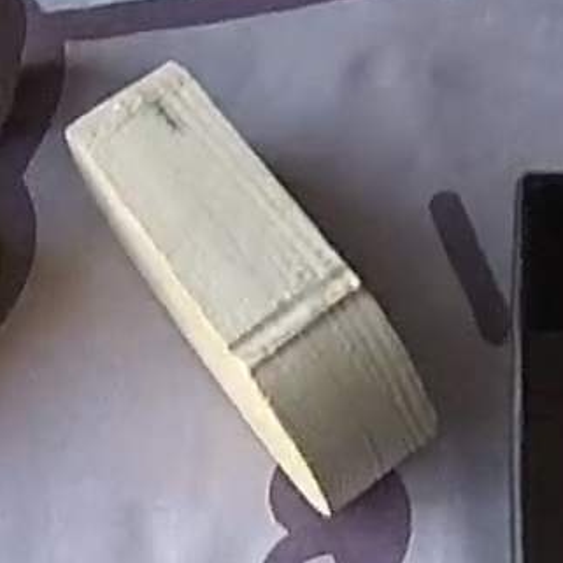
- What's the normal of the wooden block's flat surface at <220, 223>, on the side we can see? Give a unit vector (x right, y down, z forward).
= (-0.18, -0.52, -0.83)
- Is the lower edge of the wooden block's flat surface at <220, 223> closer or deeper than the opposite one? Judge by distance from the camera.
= closer
